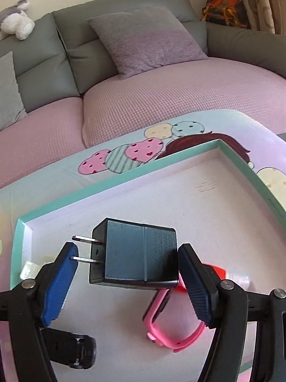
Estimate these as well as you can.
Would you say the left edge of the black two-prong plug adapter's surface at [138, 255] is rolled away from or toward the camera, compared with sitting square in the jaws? toward
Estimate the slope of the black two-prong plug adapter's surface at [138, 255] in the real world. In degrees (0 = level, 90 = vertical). 36°
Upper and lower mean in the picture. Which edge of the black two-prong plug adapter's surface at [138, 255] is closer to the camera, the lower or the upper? lower
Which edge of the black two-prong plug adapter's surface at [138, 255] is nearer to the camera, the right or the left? left
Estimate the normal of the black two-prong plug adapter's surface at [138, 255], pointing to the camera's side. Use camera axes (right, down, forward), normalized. x=0.40, y=-0.50, z=-0.77
